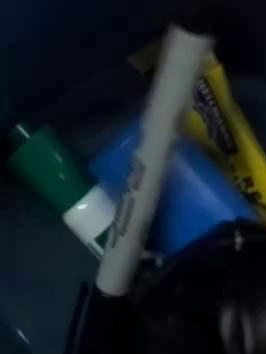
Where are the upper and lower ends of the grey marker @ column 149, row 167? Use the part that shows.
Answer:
column 188, row 29 and column 111, row 298
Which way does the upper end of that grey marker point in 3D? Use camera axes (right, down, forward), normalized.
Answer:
(0.27, -0.96, -0.09)
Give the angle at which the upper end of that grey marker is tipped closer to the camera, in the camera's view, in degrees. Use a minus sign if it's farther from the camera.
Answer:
4
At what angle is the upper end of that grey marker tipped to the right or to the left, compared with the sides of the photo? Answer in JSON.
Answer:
{"direction": "right", "degrees": 16}
